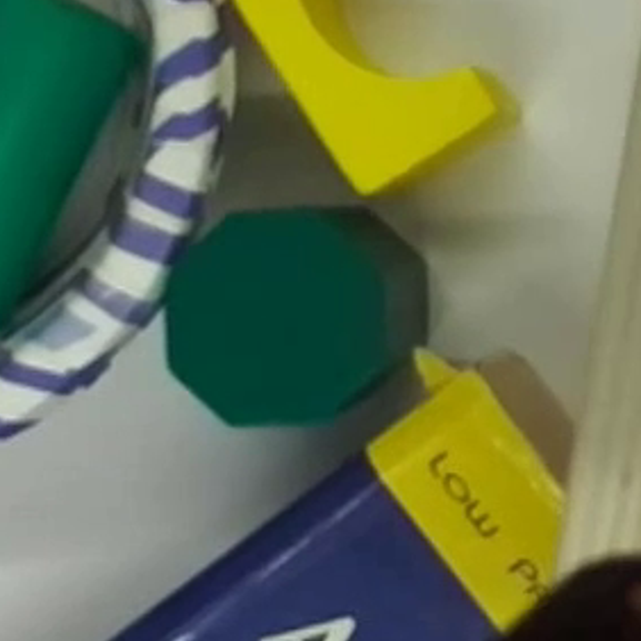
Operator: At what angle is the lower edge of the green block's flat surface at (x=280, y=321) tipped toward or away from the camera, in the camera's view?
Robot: Away from the camera by 5 deg
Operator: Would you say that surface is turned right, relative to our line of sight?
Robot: Nope
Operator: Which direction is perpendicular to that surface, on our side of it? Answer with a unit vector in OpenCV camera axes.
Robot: (-0.26, 0.08, -0.96)
